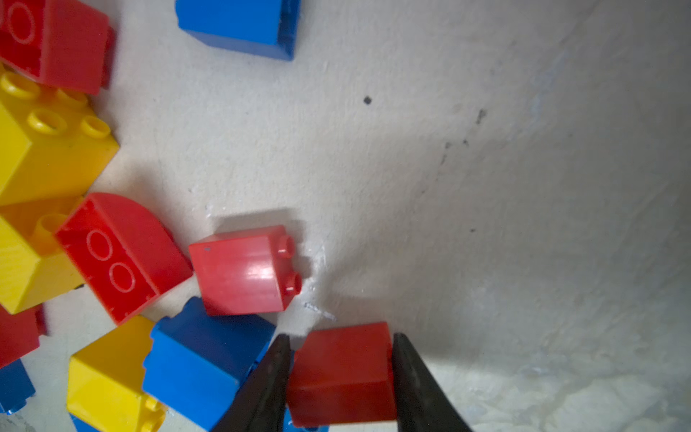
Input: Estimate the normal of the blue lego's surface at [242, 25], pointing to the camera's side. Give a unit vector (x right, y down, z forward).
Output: (-0.16, 0.18, -0.97)
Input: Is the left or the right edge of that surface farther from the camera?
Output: left
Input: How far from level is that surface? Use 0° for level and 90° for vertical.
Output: 2 degrees
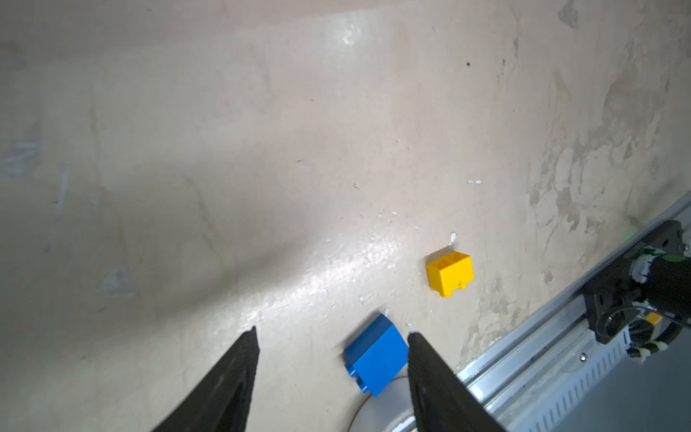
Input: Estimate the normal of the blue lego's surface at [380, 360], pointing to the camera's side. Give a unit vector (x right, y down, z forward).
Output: (0.34, 0.02, -0.94)
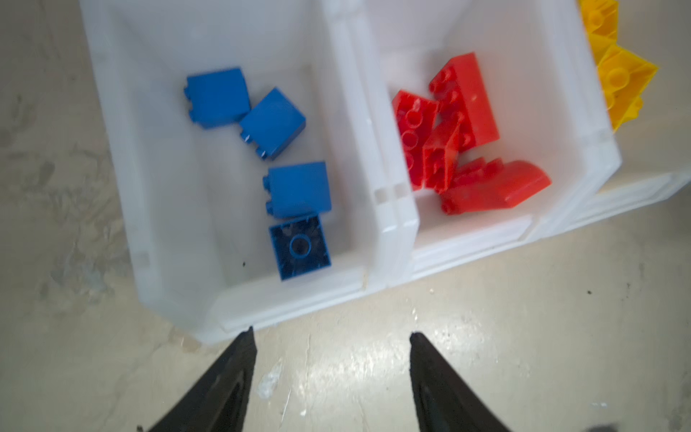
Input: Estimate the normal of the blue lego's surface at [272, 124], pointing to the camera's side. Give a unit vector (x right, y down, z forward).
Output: (0.11, -0.01, -0.99)
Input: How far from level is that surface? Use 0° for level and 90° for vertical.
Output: 3 degrees
